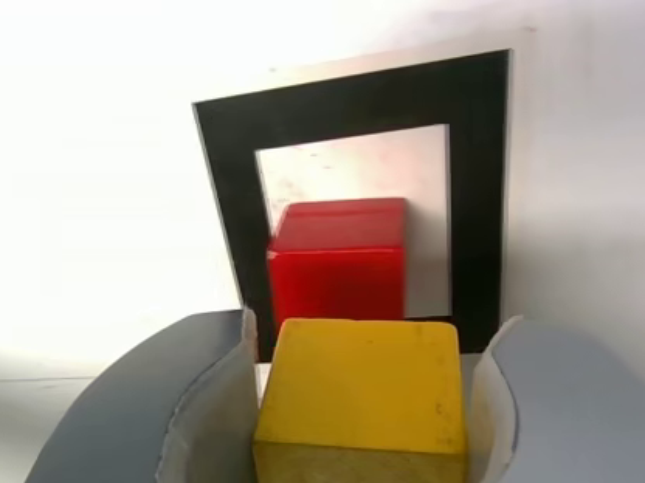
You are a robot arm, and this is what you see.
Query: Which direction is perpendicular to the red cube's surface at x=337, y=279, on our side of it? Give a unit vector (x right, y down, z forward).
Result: (-0.11, 0.39, -0.91)
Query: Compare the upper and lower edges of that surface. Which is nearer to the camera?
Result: upper
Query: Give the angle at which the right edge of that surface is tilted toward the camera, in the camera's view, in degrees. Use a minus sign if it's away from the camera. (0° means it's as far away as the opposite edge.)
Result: 6
